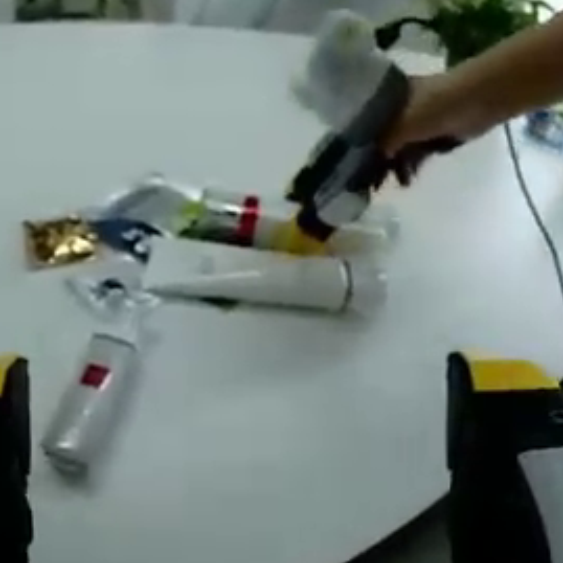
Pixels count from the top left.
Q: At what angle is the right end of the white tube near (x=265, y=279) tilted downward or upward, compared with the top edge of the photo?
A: Downward by 7°
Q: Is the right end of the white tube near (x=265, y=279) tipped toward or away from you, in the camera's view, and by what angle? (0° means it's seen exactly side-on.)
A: Away from me by 4°
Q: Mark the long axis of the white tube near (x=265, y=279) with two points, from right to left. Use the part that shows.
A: (x=384, y=290) and (x=146, y=262)
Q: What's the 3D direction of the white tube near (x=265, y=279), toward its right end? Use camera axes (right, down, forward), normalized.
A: (0.99, 0.12, 0.10)
